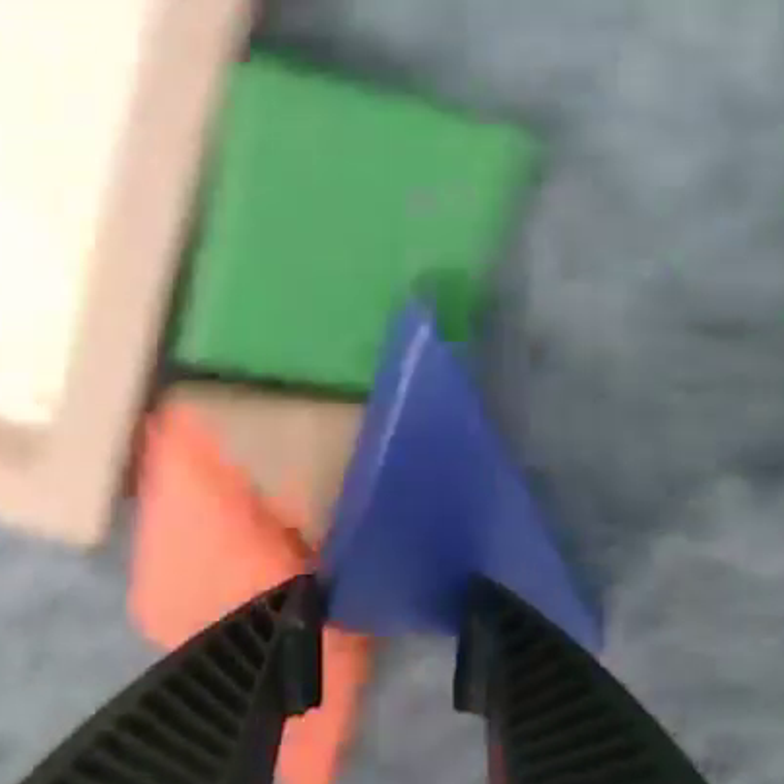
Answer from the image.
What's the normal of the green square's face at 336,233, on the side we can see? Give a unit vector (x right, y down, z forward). x=0.04, y=0.41, z=-0.91
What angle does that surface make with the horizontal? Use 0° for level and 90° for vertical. 3°
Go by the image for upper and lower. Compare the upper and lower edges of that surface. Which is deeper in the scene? lower
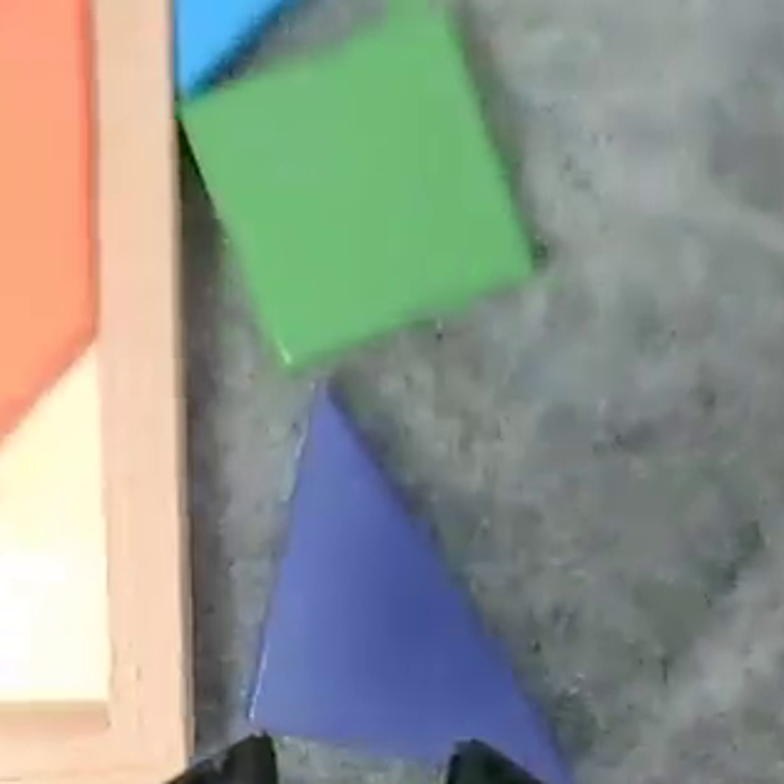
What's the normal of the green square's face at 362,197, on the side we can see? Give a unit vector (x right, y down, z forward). x=0.03, y=0.02, z=-1.00
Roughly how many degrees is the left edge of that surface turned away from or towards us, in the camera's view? 0°
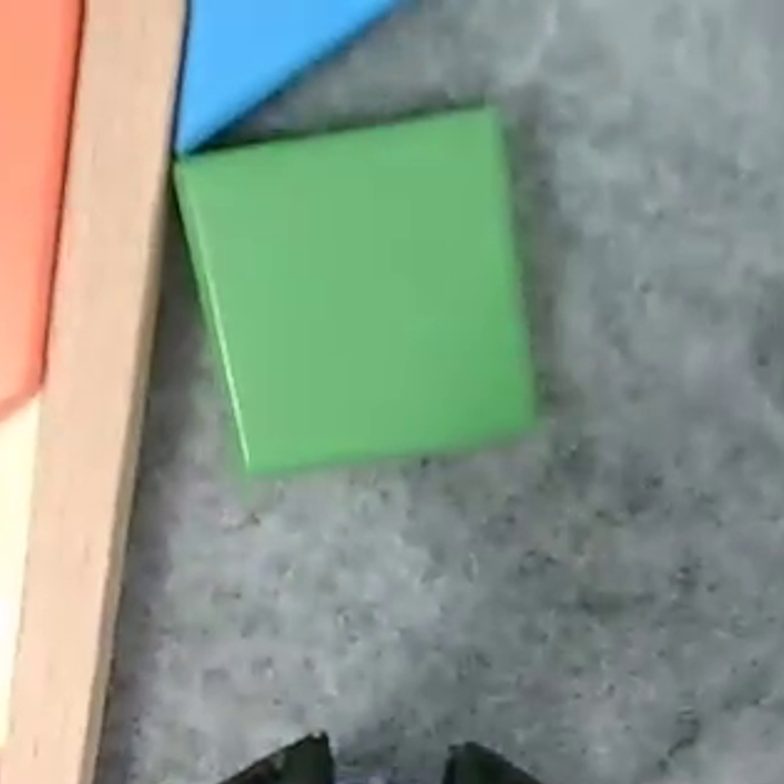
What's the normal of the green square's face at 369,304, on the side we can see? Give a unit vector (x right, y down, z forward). x=0.00, y=0.19, z=-0.98
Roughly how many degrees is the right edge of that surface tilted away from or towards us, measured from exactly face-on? towards by 1°
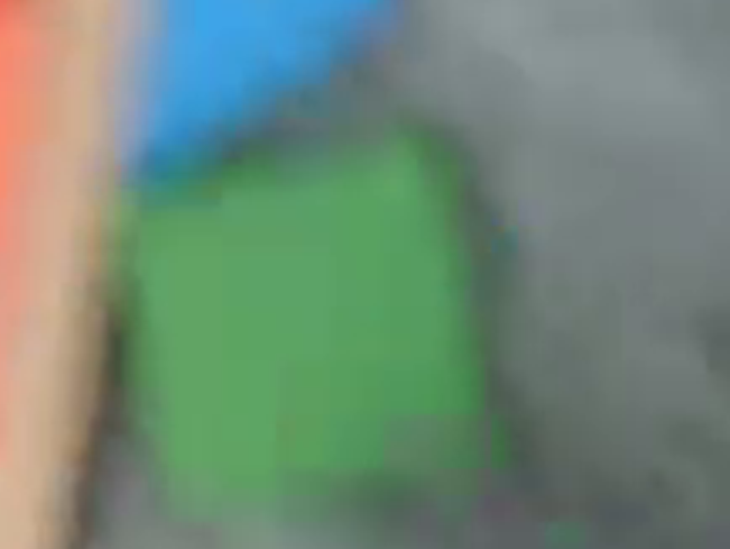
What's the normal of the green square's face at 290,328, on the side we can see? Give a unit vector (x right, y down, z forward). x=0.10, y=-0.03, z=-0.99
